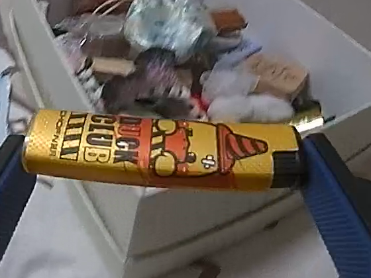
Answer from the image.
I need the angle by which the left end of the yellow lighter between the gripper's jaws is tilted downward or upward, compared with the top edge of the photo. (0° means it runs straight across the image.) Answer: 4° up
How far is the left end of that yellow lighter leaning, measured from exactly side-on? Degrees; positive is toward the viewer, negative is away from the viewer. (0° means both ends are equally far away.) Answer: 2
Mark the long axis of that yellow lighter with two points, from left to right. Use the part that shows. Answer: 23,139 and 305,159
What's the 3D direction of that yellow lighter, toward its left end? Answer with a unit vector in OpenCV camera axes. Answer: (-0.99, -0.07, -0.08)
